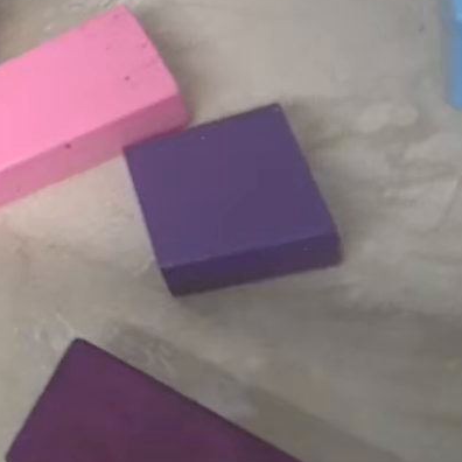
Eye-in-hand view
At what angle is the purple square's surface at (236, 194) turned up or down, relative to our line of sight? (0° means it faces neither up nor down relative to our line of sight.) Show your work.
Normal (right, down, forward): x=-0.11, y=-0.41, z=-0.90
Result: up by 27°
